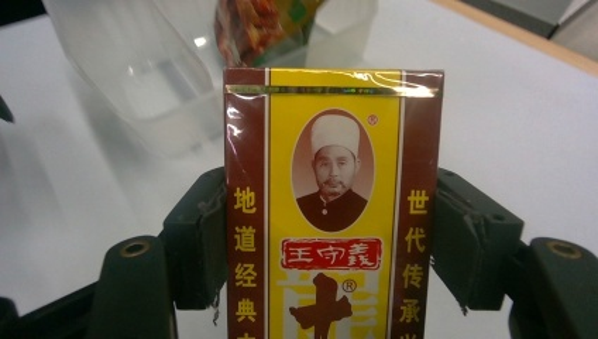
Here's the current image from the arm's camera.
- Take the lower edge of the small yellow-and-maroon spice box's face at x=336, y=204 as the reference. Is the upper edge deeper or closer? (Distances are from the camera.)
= closer
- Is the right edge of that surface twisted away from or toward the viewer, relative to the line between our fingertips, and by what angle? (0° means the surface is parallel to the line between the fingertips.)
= 0 deg
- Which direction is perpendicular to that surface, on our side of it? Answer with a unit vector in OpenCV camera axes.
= [0.01, 0.10, -0.99]
